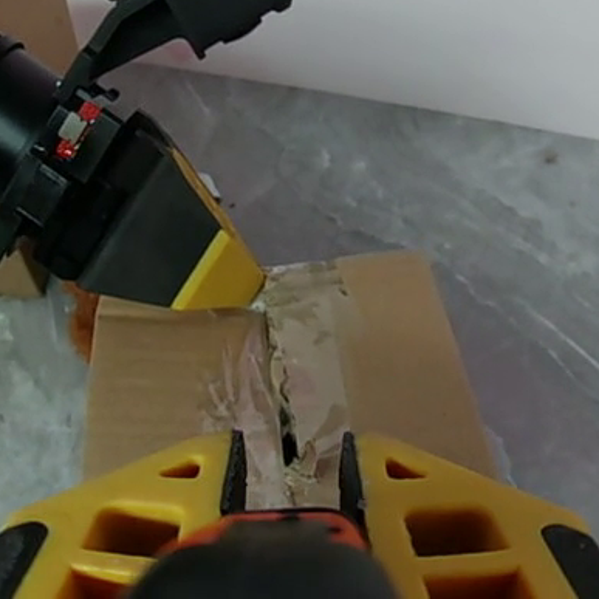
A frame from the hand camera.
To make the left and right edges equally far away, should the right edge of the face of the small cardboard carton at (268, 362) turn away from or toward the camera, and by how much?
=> turn it away from the camera by 7°
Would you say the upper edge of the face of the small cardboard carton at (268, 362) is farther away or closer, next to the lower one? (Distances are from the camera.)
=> farther away
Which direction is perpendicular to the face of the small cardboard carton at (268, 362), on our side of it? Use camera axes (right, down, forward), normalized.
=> x=-0.07, y=-0.61, z=-0.79
